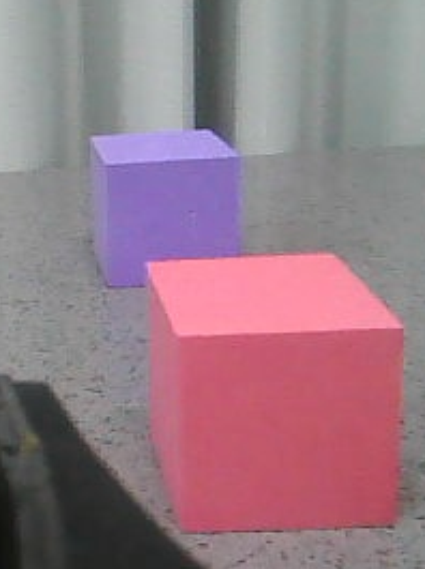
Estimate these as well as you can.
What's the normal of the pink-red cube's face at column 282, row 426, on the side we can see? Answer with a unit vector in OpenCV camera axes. (0.17, 0.37, -0.91)
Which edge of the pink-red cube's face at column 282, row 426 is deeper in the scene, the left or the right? right
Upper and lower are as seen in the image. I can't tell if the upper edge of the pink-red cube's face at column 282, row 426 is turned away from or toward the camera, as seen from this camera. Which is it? toward
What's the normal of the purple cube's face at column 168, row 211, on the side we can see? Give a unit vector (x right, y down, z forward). (0.25, 0.37, -0.89)
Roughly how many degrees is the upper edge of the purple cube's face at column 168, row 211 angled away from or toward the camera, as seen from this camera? toward by 19 degrees
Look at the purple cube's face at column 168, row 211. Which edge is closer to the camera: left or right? left
